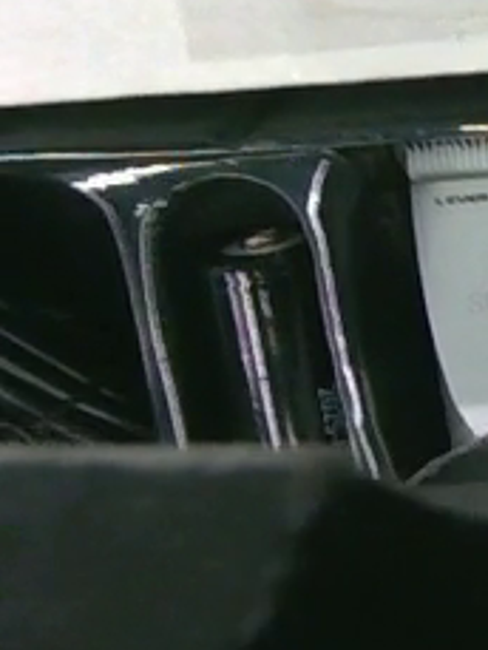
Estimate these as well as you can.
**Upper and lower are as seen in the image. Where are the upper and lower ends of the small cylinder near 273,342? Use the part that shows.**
253,231 and 293,455

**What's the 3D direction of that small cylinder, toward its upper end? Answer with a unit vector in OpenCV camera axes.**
[-0.19, -0.93, -0.30]

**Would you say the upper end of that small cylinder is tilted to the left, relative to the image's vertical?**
Yep.

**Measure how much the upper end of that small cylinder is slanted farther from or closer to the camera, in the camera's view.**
19 degrees closer.

